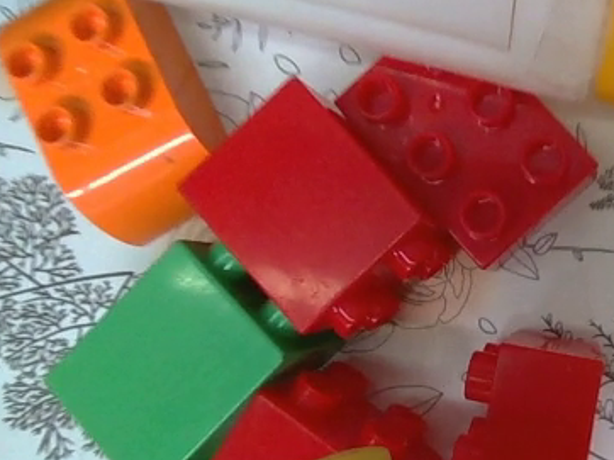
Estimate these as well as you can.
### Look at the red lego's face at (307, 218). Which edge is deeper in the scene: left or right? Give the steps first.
Normal (right, down, forward): x=-0.39, y=-0.06, z=-0.92
Result: Left.

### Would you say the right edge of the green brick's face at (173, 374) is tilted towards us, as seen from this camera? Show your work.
Normal (right, down, forward): x=-0.38, y=-0.07, z=-0.92
Result: Yes.

